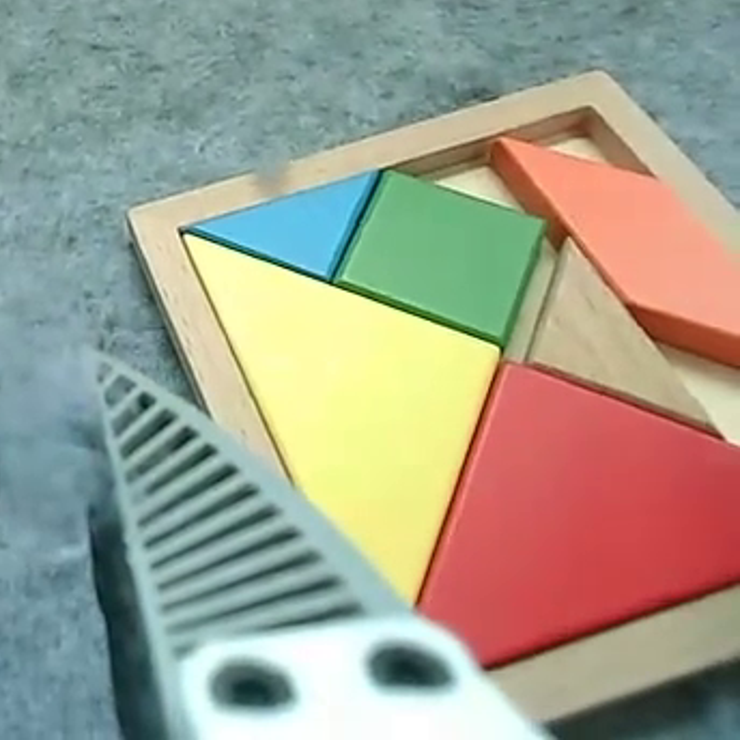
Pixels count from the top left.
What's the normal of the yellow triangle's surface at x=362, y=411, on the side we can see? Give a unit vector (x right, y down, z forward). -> x=0.13, y=-0.49, z=-0.86
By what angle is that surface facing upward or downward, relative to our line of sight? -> up by 27 degrees
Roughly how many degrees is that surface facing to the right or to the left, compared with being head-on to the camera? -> right by 8 degrees
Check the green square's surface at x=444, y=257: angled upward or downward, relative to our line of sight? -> up
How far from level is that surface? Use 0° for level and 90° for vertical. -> 0 degrees
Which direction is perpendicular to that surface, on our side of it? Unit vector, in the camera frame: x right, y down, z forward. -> x=0.14, y=-0.49, z=-0.86
